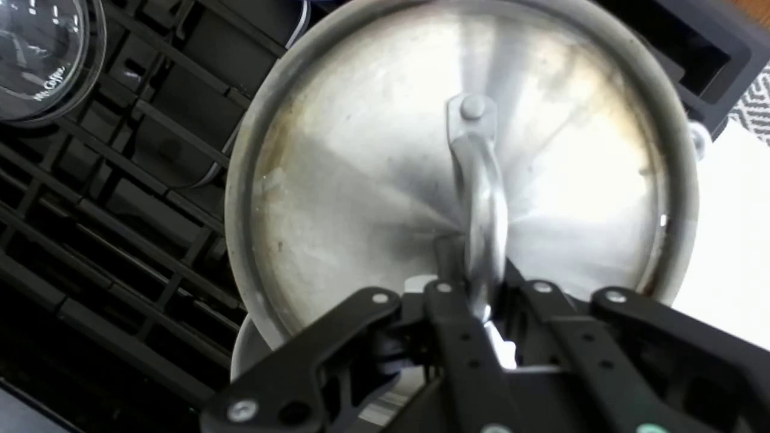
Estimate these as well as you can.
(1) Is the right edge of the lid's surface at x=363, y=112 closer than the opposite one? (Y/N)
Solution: Y
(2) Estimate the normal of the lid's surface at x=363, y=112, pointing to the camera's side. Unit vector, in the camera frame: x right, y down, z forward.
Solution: x=-0.16, y=0.10, z=-0.98
